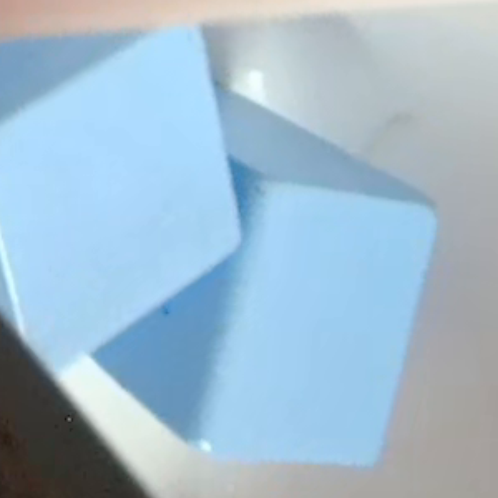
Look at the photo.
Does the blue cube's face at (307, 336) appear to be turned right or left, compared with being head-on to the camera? Right.
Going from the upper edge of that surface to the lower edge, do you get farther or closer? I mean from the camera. Farther.
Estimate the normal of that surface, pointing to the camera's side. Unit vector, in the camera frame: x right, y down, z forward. [0.71, 0.44, -0.55]
